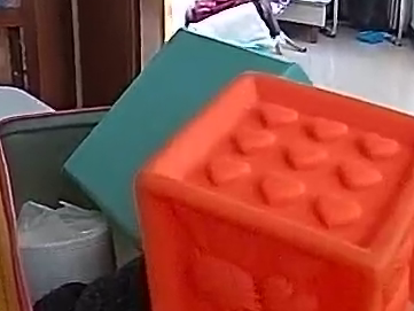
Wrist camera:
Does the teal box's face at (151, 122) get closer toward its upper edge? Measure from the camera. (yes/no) No
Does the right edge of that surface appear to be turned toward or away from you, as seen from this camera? Toward me
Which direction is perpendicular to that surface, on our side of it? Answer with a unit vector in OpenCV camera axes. x=-0.55, y=-0.63, z=-0.54
